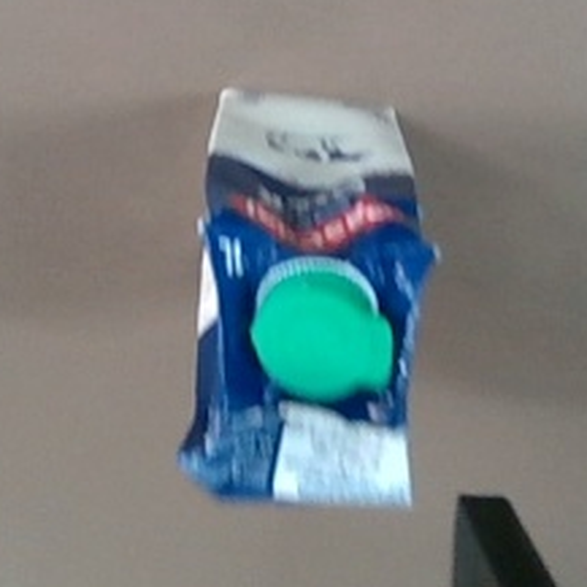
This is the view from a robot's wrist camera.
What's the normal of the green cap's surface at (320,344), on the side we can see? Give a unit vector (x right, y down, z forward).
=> x=-0.15, y=0.37, z=-0.92
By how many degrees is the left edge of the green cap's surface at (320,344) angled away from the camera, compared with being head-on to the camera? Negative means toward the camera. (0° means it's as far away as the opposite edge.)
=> 8
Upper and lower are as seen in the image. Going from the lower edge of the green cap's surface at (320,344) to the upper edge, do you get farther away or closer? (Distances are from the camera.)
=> Closer.
